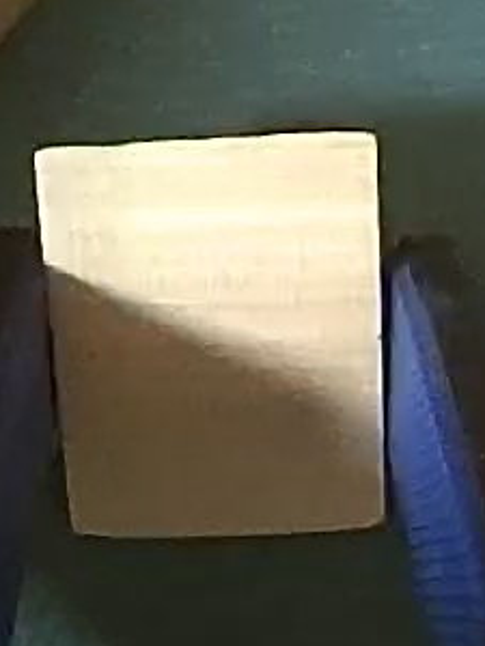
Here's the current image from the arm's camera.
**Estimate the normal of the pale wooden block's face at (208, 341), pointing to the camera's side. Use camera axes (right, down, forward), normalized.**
[-0.02, 0.34, -0.94]

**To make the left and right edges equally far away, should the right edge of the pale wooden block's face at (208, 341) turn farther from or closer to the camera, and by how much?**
turn it 3° farther from the camera

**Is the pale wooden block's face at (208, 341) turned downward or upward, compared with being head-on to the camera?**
down

